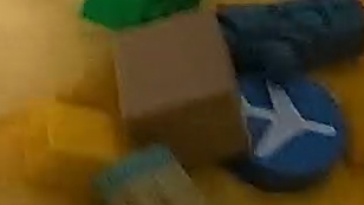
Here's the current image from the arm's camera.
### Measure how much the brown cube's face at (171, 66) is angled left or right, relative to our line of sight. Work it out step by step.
Normal (right, down, forward): x=-0.18, y=-0.51, z=-0.84
Result: 13 degrees left

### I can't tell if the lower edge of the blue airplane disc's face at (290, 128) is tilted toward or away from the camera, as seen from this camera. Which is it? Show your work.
Normal (right, down, forward): x=0.23, y=-0.57, z=-0.79
Result: Toward

